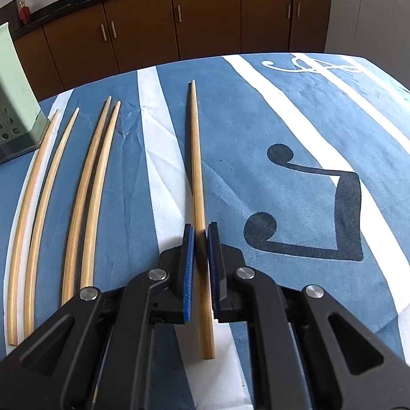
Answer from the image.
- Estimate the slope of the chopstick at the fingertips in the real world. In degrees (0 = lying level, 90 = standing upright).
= 0 deg
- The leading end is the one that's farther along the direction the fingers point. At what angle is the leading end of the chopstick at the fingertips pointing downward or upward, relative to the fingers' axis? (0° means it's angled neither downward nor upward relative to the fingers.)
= up by 36 deg
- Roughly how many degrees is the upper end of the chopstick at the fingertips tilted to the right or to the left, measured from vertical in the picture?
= left by 3 deg
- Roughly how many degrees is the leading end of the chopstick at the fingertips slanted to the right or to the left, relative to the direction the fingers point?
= left by 4 deg
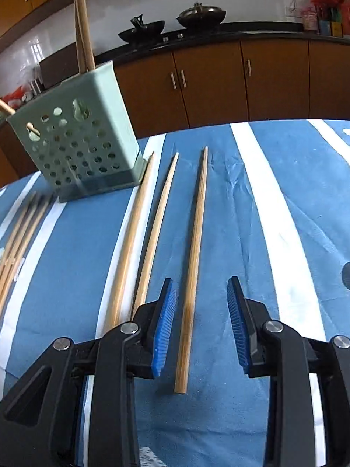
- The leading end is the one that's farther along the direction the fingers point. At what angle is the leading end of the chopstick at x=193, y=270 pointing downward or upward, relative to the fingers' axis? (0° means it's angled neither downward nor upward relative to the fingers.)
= up by 35 deg
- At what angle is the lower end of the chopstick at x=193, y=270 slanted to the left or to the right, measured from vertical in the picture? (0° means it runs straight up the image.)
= left by 6 deg
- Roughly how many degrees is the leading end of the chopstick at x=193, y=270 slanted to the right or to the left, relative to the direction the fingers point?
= right by 5 deg
